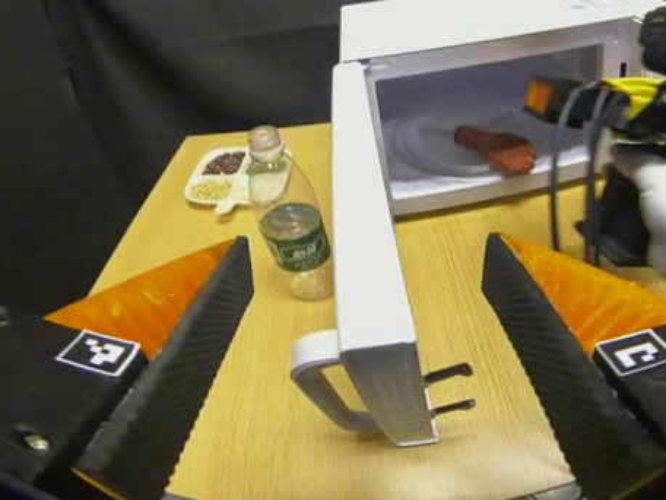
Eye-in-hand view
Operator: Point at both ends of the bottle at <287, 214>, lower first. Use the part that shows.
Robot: <318, 299> and <260, 126>
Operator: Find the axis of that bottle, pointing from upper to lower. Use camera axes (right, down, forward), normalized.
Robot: (0.20, 0.78, 0.59)
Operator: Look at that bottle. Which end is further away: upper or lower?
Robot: the lower end
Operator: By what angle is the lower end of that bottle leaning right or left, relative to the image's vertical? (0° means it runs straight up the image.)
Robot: 18 degrees right
